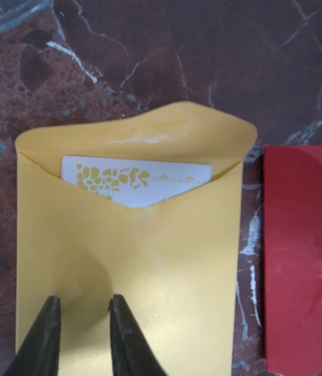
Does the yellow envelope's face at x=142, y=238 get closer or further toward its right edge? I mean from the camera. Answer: further
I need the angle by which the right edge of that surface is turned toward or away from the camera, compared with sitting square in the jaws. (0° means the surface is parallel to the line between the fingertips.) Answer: away by 7°
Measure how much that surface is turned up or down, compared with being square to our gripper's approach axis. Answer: up by 23°
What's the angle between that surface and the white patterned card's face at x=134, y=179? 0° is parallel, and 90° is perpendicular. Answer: 1°
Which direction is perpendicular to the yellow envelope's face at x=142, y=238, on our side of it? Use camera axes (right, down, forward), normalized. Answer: (0.44, 0.06, -0.90)
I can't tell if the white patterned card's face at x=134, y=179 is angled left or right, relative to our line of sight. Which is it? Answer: right
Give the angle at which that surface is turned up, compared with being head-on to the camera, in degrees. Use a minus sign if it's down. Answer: -1
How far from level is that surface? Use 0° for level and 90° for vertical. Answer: 2°
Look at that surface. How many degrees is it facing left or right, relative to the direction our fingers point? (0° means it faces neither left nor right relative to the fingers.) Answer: right by 6°
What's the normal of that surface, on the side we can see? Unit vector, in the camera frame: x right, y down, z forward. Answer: (0.43, 0.06, -0.90)
